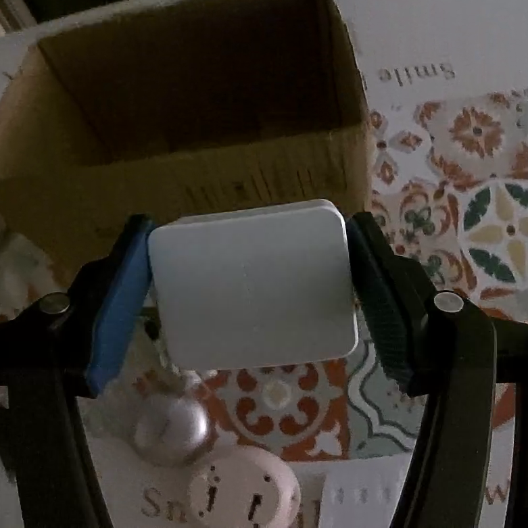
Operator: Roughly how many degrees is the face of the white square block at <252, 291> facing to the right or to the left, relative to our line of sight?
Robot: 5 degrees to the left.
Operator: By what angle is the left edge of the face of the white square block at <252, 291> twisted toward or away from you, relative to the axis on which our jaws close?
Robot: 6 degrees away from me.
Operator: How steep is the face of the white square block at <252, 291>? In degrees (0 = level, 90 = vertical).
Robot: 31 degrees.
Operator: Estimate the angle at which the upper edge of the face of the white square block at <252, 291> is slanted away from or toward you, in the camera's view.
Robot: 12 degrees toward me.
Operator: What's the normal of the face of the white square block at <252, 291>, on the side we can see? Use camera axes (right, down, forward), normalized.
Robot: [-0.06, 0.14, -0.99]
